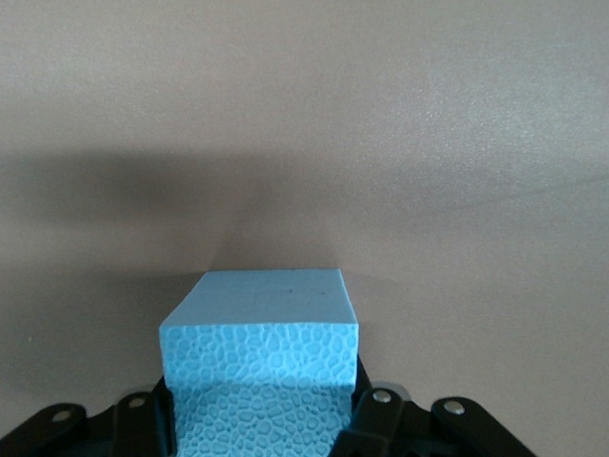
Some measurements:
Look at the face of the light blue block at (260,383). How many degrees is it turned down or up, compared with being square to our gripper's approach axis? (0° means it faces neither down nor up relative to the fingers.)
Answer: 1 degree up
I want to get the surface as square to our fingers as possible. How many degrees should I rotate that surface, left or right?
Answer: turn it 2 degrees right
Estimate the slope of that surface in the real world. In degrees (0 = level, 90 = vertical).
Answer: 5 degrees
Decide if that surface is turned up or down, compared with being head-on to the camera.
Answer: down
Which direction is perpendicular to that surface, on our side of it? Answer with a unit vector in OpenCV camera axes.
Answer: x=0.00, y=0.11, z=-0.99
